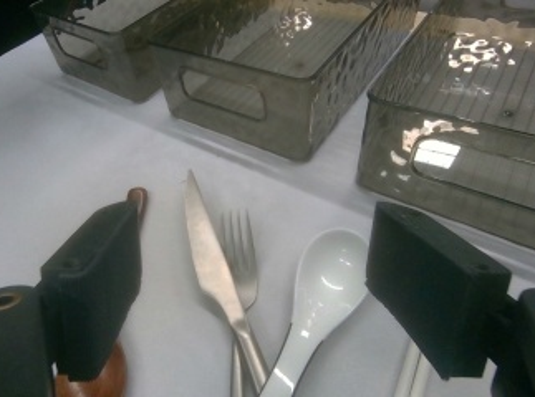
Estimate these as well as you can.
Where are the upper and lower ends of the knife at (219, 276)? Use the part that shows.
(178, 175) and (264, 390)
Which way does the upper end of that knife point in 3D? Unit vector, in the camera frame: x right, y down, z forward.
x=-0.42, y=-0.73, z=0.54
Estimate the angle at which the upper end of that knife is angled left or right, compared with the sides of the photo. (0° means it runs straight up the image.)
Left by 22 degrees.
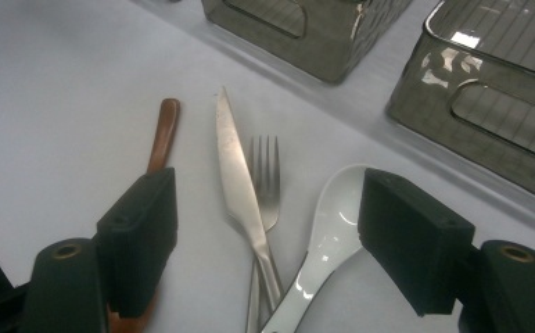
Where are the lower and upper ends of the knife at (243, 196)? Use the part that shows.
(277, 308) and (211, 91)
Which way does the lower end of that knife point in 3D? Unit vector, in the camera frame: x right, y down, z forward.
x=0.31, y=0.89, z=-0.35
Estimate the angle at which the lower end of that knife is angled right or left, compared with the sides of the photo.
Right by 17 degrees.
